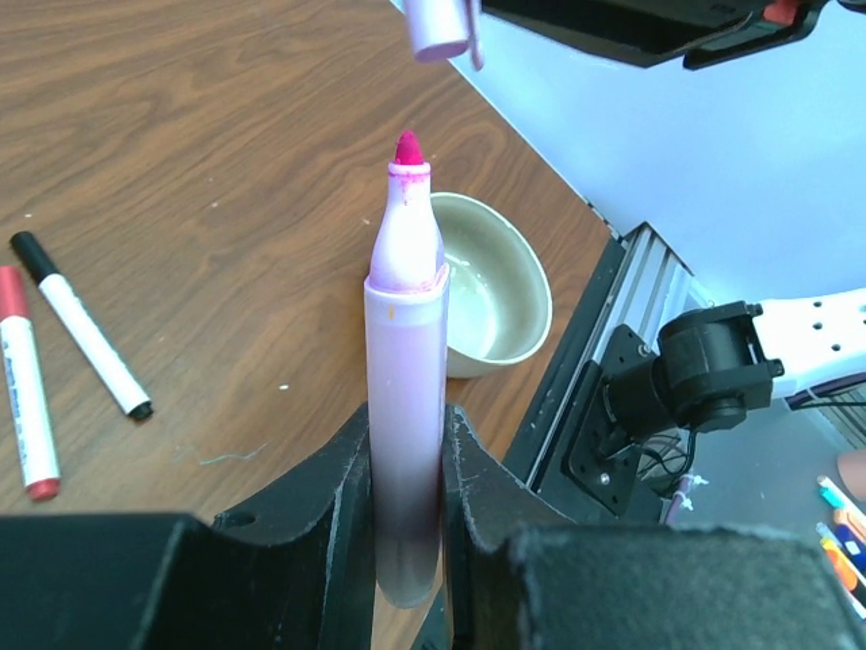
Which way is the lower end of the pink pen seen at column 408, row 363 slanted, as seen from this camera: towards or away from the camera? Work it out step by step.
Ends: lower column 406, row 607; upper column 410, row 132
Axis, upper to lower (right, down, forward): x=-0.03, y=0.91, z=0.41
Result: away
